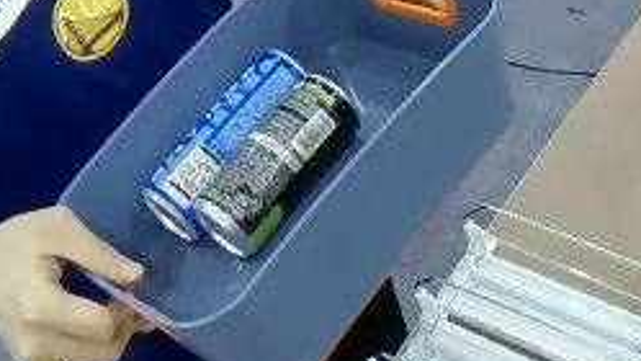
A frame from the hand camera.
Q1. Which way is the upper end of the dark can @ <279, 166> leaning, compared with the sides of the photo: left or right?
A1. right

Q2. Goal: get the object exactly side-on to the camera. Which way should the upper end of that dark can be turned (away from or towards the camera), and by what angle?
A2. turn it towards the camera by 19 deg

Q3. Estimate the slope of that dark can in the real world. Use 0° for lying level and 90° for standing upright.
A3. 1 deg

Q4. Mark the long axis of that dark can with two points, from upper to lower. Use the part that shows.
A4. <340, 91> and <220, 243>

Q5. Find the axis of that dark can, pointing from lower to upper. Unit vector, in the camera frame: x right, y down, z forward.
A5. [0.58, -0.74, 0.34]

